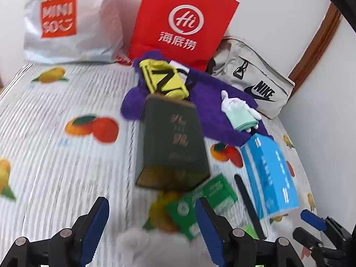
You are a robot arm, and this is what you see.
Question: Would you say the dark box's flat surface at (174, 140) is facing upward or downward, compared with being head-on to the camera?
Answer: up

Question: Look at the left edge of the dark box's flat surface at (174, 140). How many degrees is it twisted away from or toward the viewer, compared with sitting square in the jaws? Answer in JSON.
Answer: {"direction": "toward", "degrees": 15}

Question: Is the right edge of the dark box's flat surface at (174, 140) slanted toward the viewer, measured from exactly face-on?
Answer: no

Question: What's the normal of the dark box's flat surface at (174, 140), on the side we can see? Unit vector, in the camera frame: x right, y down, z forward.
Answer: x=0.38, y=-0.62, z=-0.69

